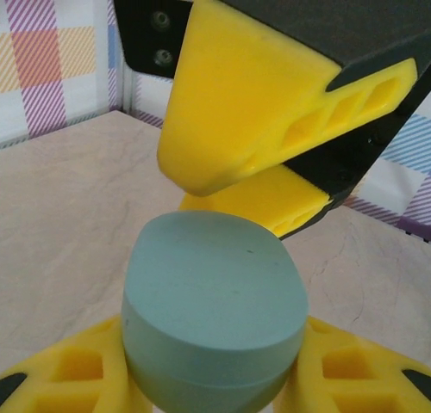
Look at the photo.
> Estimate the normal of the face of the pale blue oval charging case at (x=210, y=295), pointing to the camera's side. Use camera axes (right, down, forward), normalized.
[0.14, -0.83, -0.54]
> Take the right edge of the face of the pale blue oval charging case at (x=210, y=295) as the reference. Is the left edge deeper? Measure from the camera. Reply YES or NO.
NO
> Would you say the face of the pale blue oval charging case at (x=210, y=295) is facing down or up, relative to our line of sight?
Up.
